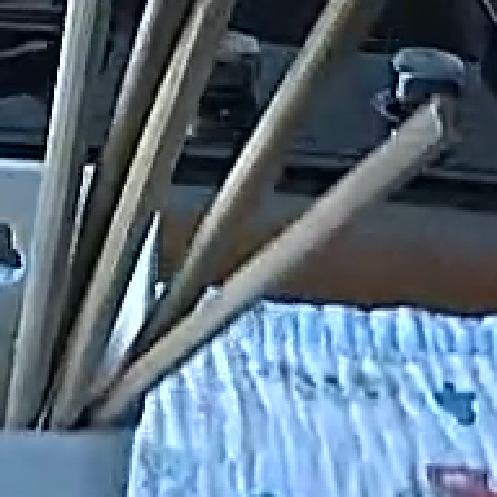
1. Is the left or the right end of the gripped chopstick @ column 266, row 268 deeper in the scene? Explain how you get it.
Ends: left column 78, row 425; right column 452, row 109
Axis, right to left (right, down, forward): x=-0.54, y=0.47, z=0.70
Result: The left end
